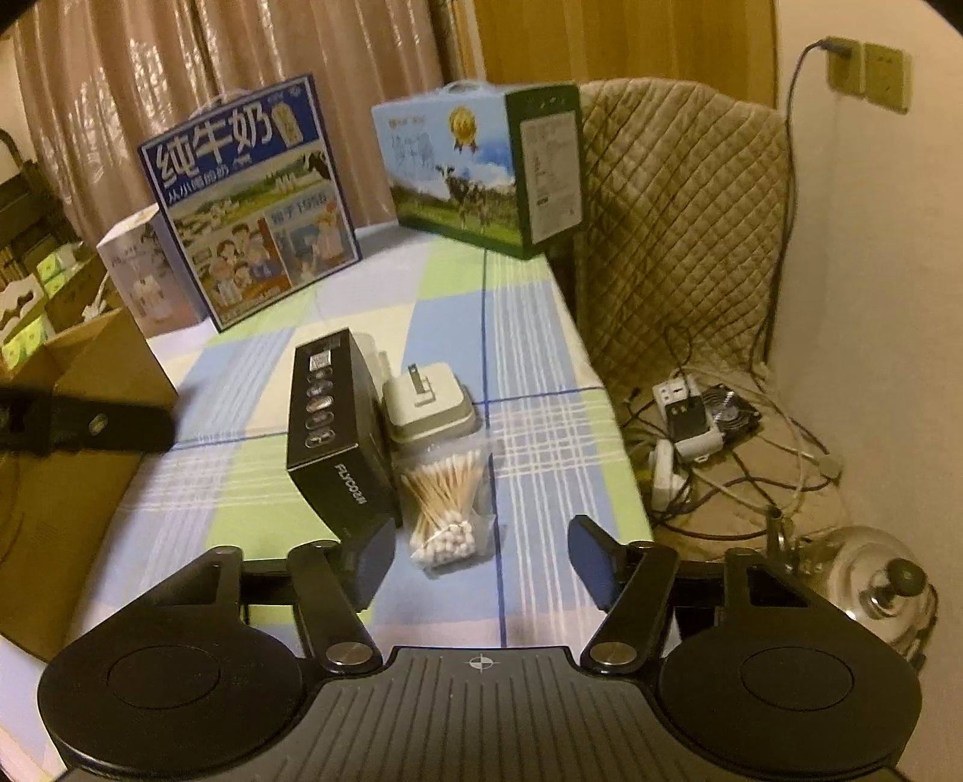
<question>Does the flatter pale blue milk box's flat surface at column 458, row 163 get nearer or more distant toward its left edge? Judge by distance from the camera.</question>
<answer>more distant</answer>
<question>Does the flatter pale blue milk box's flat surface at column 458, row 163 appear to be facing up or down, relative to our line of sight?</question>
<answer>down</answer>
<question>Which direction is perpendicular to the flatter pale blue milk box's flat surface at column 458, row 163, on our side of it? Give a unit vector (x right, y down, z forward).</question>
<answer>x=-0.73, y=0.53, z=-0.44</answer>
